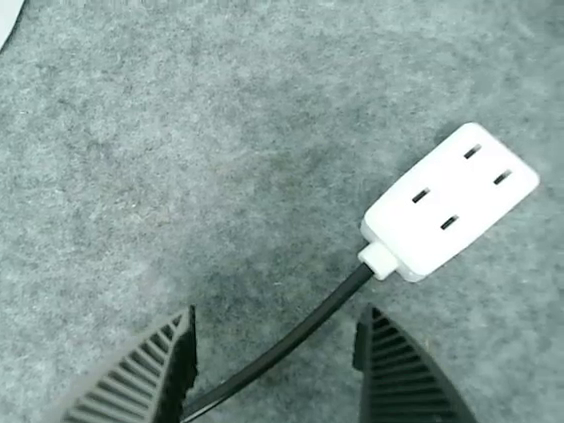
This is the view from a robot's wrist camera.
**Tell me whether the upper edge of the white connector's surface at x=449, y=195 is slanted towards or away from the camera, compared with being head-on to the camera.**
away from the camera

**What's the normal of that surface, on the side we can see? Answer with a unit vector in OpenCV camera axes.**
(-0.12, -0.31, -0.94)

